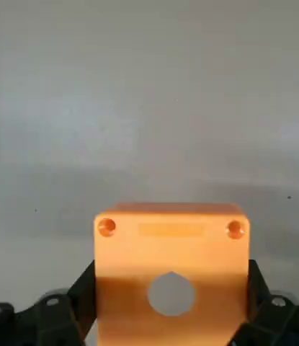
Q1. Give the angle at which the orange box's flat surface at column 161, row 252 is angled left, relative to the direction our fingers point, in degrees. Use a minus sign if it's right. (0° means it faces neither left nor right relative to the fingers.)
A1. 0

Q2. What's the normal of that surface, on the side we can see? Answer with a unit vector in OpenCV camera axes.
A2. [-0.16, 0.04, -0.99]

